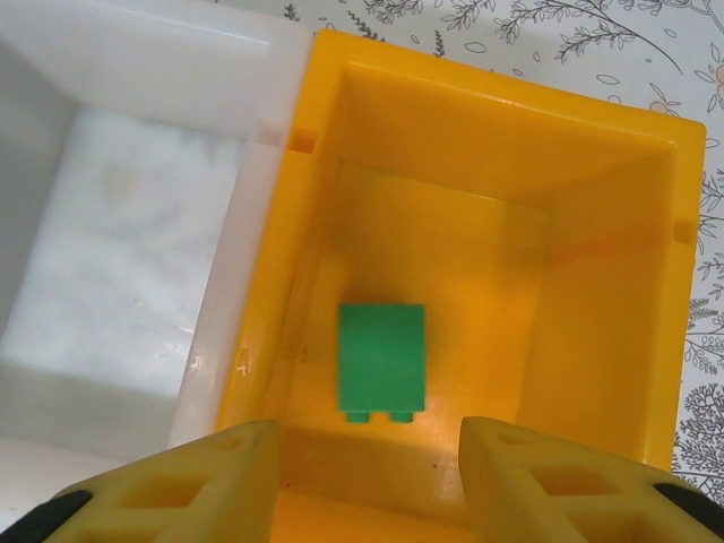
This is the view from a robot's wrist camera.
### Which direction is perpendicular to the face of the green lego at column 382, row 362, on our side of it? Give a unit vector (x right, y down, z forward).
[0.03, -0.13, -0.99]

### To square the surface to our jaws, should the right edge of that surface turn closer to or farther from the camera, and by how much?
Turn it closer to the camera by 2°.

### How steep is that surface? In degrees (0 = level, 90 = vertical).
1°.

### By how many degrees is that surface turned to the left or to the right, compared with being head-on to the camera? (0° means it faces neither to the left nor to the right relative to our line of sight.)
To the right by 4°.

